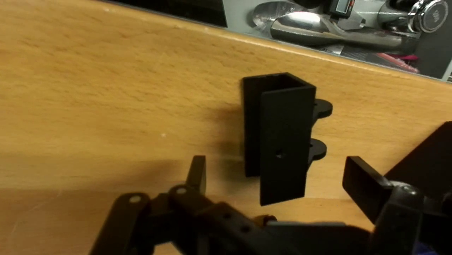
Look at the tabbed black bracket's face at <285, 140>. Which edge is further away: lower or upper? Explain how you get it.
Normal (right, down, forward): [0.20, 0.40, -0.90]
Result: lower
